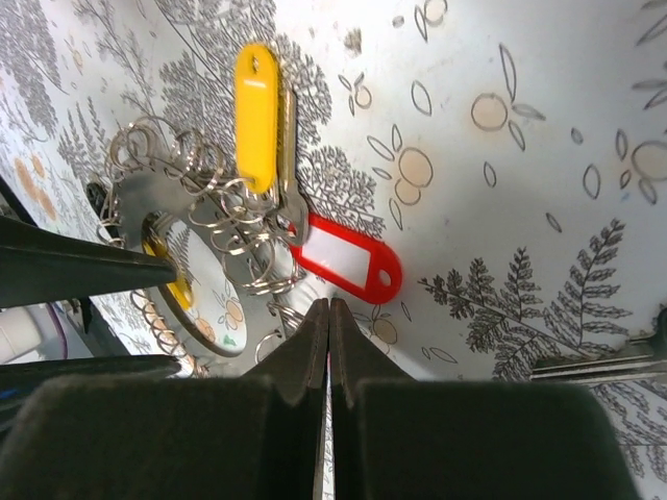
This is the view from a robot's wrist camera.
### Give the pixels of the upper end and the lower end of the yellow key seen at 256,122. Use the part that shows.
257,44 and 256,193

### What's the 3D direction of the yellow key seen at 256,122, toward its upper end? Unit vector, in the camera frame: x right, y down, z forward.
x=0.08, y=-0.91, z=-0.41

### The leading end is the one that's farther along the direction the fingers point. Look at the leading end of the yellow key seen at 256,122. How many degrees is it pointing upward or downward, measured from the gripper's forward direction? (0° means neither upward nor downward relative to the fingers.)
65° up

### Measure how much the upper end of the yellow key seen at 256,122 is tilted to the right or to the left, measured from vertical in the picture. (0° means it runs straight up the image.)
1° right

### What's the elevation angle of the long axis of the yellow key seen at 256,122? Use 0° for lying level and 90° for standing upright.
7°

